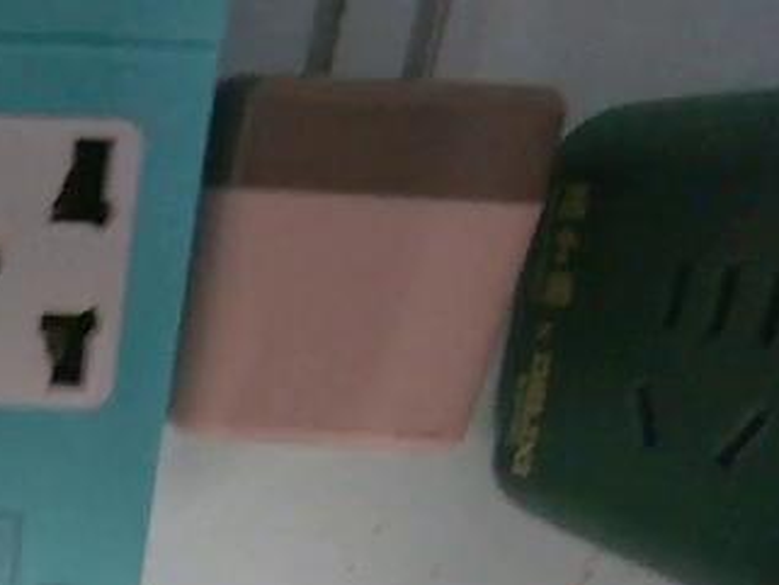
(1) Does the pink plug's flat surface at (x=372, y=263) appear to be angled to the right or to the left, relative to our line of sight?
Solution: Right
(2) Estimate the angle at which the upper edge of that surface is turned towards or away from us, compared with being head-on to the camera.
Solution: 8 deg towards
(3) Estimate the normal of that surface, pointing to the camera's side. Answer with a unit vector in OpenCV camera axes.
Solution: [0.43, 0.15, -0.89]
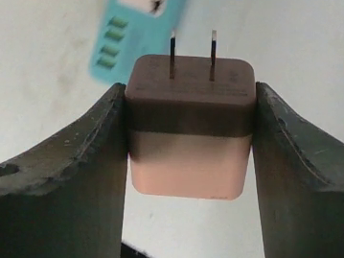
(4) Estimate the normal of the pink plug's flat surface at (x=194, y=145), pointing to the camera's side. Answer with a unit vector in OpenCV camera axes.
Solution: [-0.10, 0.67, -0.74]
